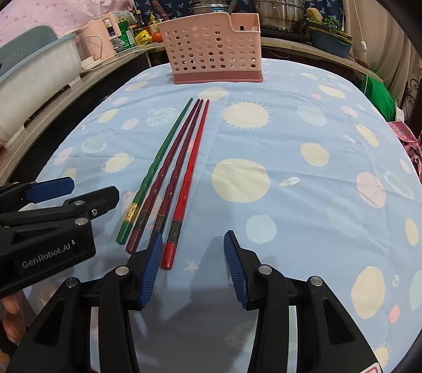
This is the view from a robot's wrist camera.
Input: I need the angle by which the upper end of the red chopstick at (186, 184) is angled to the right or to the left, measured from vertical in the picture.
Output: 14 degrees to the right
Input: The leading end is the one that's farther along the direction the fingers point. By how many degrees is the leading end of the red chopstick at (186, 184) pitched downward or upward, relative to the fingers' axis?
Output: 42 degrees upward
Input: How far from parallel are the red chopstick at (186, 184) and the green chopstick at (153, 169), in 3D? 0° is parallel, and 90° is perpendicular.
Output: 4 degrees
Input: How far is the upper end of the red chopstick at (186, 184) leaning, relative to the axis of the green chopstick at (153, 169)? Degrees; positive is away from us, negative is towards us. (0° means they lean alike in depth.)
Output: 2
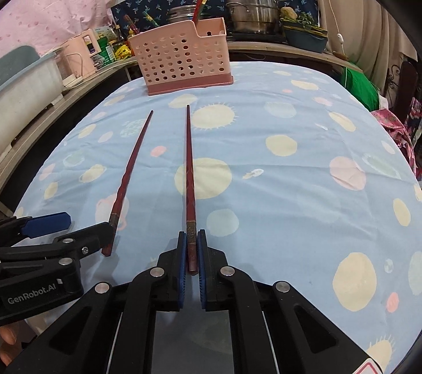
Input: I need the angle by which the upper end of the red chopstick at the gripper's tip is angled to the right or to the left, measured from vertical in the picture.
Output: 2 degrees to the left
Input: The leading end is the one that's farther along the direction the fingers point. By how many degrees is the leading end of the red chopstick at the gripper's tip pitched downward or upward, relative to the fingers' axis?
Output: 37 degrees upward
